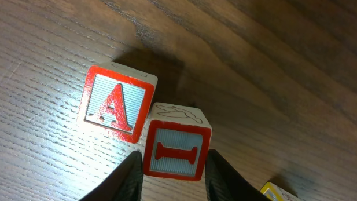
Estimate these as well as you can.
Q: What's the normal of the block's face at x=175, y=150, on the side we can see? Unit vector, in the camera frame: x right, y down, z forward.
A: [0.09, 0.17, -0.98]
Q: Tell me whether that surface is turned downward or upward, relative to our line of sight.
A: downward
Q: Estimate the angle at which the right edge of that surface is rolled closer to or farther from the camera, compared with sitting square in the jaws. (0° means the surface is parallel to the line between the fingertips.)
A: farther from the camera by 4 degrees
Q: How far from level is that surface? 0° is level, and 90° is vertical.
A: 4 degrees
